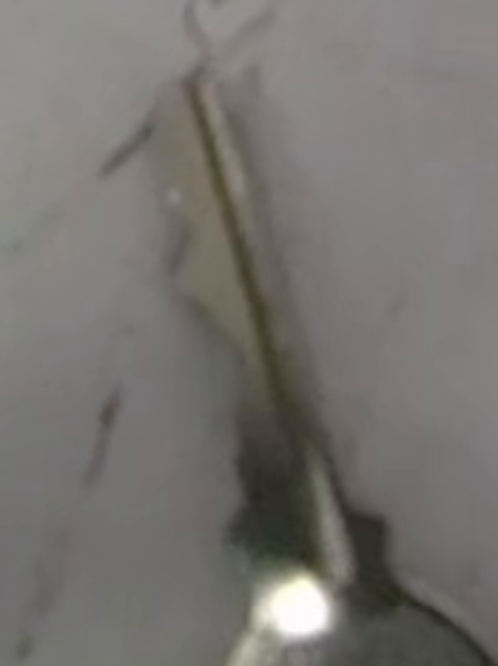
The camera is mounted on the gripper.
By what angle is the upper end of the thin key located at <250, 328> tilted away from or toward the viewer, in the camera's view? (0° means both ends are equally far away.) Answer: 13 degrees toward
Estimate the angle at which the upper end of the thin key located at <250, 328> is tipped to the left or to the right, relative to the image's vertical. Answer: 15 degrees left
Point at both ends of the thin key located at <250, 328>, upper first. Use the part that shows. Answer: <183, 74> and <322, 601>
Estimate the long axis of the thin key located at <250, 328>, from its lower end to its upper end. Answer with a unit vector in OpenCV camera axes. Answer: x=-0.27, y=-0.94, z=-0.22
